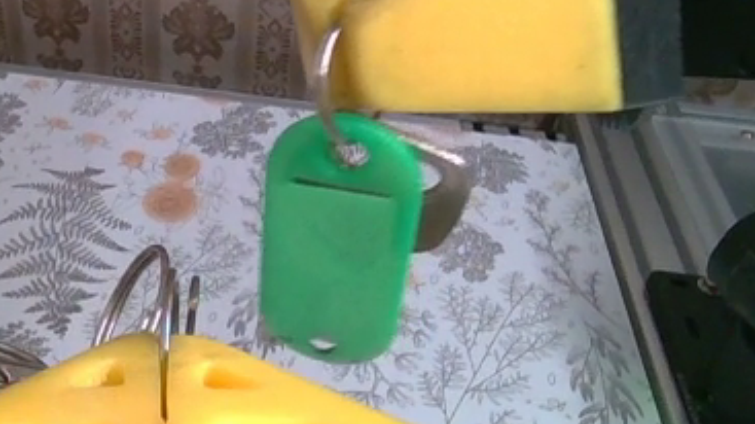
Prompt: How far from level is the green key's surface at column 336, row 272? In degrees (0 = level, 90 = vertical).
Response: 76°.

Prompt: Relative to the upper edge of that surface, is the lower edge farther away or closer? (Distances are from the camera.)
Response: Farther away.

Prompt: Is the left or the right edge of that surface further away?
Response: Left.

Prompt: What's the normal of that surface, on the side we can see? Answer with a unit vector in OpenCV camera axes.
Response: (-0.16, 0.46, -0.88)

